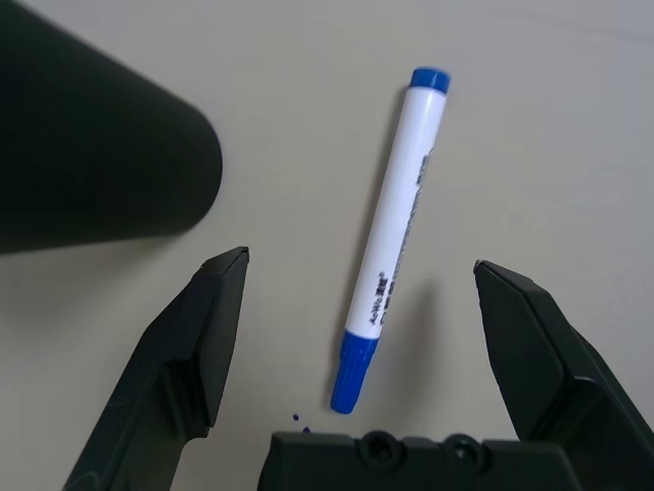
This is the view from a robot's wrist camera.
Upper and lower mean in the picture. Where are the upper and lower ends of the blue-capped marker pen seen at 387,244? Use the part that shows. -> 434,68 and 341,413
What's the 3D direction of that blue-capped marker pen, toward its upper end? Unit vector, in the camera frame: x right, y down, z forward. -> [0.24, -0.96, -0.11]
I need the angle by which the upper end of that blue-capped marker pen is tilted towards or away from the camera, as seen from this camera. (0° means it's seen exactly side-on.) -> towards the camera by 5°
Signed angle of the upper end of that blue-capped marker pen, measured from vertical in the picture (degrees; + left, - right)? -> -15
